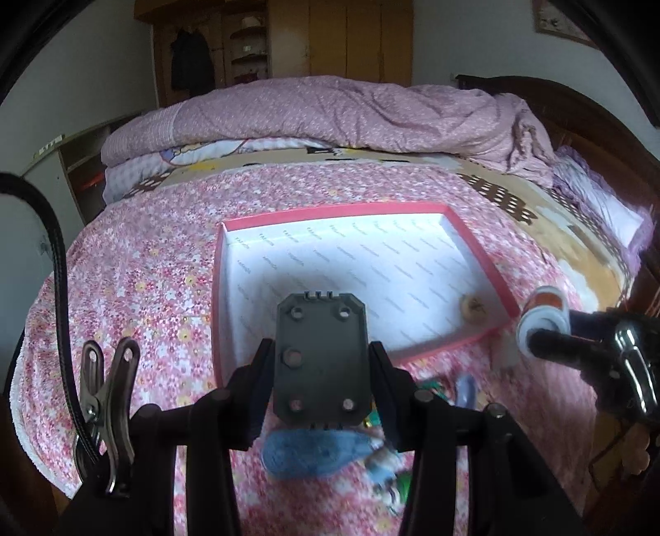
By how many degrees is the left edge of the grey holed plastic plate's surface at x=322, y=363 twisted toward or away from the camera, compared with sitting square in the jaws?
0 degrees
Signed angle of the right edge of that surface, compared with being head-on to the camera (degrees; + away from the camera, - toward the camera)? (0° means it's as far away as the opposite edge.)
2
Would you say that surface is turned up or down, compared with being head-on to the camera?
up
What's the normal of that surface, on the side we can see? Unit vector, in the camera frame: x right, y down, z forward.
[0.06, -0.56, -0.83]
